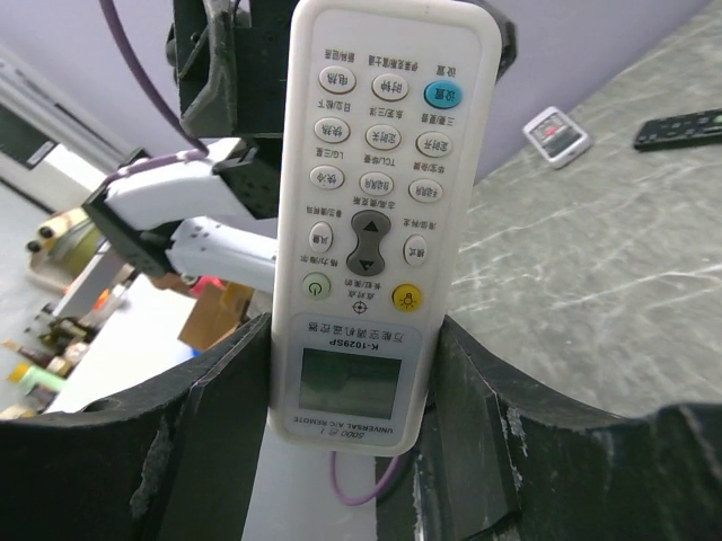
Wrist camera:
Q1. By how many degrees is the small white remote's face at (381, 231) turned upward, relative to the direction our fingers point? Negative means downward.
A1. 34

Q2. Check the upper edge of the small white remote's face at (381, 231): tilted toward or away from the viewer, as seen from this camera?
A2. toward the viewer

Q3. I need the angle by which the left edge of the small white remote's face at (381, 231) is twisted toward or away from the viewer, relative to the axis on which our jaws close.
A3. 2° toward the viewer

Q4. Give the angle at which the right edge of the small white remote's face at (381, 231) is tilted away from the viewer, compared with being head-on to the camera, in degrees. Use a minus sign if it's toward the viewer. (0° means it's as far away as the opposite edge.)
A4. 3

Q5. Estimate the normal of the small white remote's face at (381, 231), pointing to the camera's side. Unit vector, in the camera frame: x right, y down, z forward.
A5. x=0.00, y=0.29, z=-0.96

